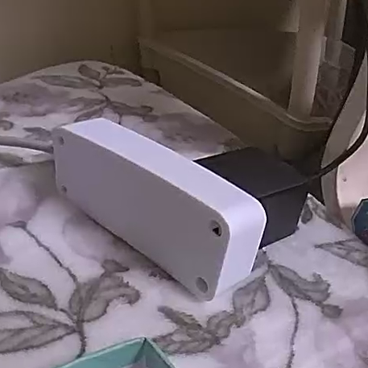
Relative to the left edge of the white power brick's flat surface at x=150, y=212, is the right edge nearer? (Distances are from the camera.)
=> Yep.
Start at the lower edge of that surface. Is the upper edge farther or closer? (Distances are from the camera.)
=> Closer.
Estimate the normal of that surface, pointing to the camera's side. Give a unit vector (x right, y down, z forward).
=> x=-0.66, y=0.24, z=-0.71
